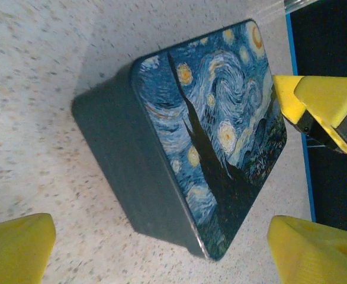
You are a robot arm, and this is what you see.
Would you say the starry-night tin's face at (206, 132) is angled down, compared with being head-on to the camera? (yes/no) no
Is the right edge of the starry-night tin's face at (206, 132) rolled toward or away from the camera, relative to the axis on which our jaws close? away
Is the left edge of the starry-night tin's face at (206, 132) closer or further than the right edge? closer
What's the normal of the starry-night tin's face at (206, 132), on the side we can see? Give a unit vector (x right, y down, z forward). [0.73, -0.08, -0.68]
